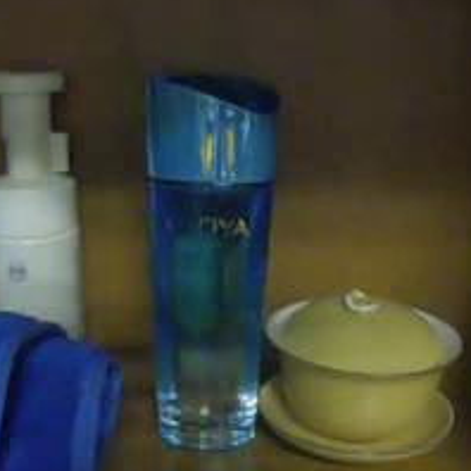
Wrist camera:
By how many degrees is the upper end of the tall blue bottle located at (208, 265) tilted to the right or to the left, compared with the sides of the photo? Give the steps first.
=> Ends: upper (214, 77); lower (202, 453)
Result: 2° right.
